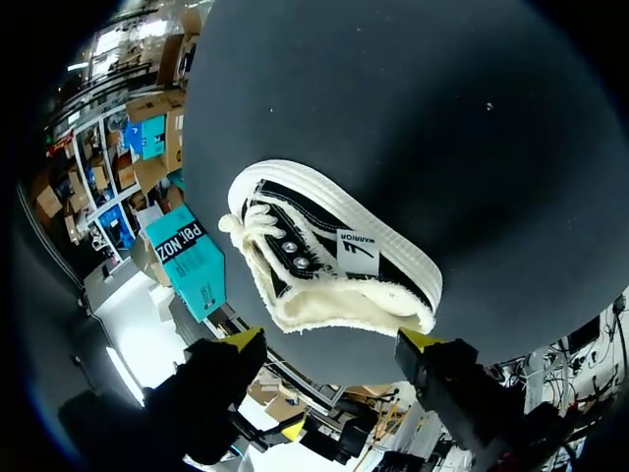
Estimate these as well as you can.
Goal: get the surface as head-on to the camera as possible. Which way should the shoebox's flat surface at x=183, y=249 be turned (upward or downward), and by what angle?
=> turn it down by 33 degrees
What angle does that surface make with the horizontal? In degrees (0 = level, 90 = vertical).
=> 88 degrees
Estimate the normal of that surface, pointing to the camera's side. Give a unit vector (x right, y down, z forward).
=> (0.39, -0.59, -0.71)
